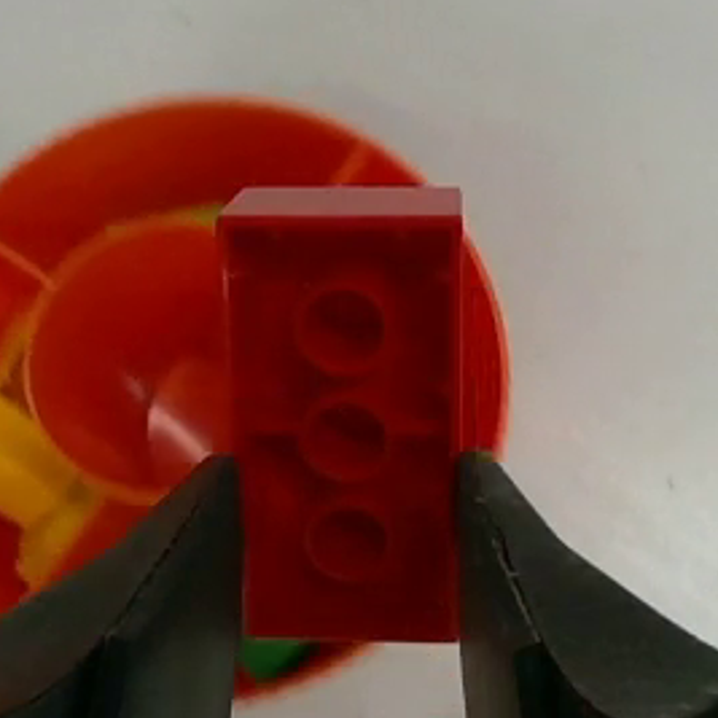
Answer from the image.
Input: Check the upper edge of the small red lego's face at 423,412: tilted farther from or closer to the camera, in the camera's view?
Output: closer
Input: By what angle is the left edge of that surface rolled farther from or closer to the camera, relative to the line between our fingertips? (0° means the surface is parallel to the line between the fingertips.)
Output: closer by 1°
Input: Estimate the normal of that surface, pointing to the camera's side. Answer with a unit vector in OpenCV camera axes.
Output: [-0.02, 0.33, -0.94]
